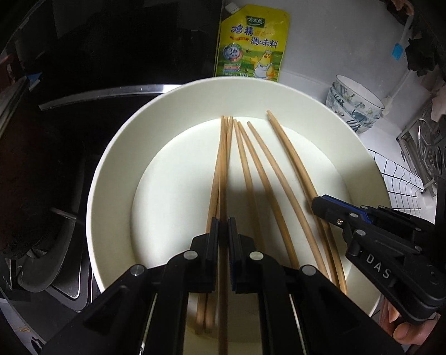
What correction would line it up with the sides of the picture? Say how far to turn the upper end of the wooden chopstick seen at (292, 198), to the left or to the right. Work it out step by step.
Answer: Ends: upper (248, 121); lower (326, 278)
Result: Turn it to the right by 26 deg
